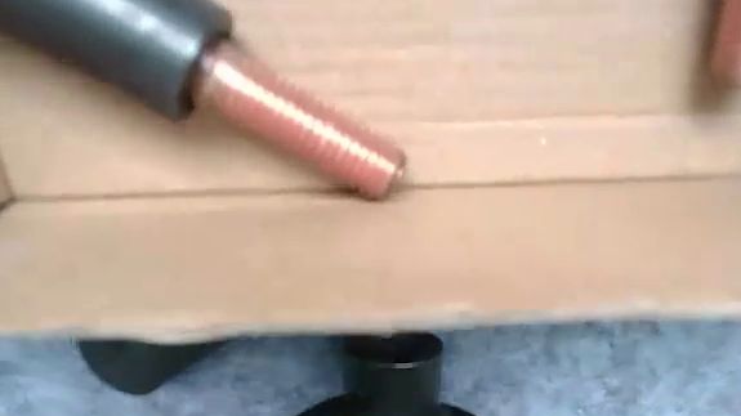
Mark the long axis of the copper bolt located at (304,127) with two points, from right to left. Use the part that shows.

(398,182) and (199,64)

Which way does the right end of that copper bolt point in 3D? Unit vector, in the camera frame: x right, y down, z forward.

[0.86, 0.47, 0.21]

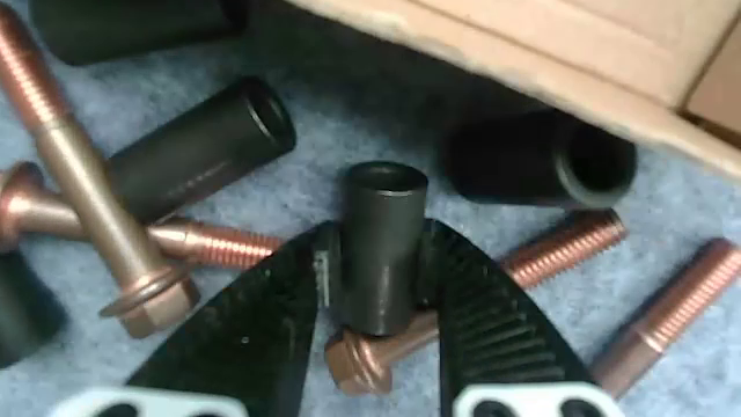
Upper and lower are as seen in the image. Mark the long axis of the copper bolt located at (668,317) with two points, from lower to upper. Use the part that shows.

(602,386) and (736,245)

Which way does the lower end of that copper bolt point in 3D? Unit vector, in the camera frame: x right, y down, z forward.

[-0.58, 0.75, 0.31]

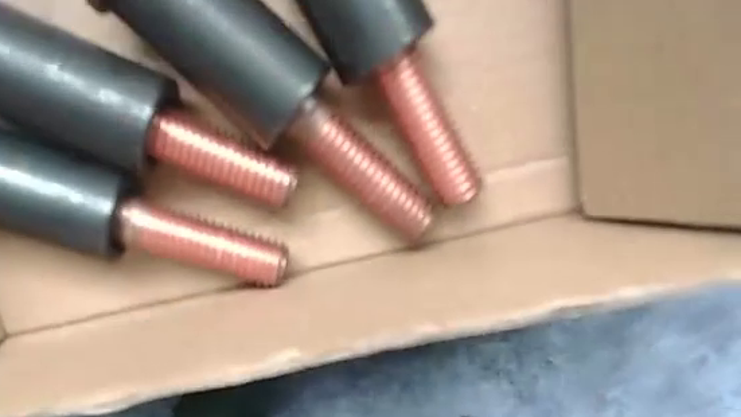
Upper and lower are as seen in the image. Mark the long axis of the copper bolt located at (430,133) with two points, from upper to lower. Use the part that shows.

(392,61) and (466,202)

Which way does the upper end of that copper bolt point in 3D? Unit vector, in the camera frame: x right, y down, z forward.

[-0.50, -0.84, -0.22]

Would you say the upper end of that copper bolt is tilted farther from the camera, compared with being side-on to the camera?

No

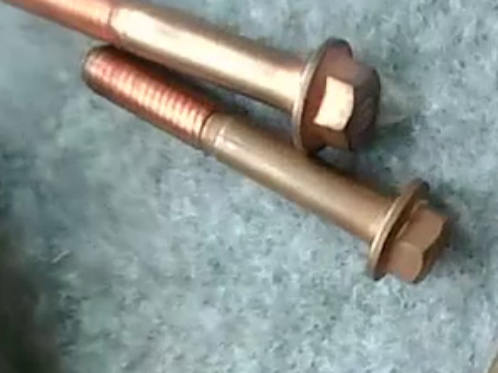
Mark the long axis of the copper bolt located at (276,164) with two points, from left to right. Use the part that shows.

(85,58) and (438,254)

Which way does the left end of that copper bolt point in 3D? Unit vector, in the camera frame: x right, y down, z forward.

[-0.79, -0.44, 0.43]

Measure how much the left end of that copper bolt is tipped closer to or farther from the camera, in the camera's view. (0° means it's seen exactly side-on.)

26° farther

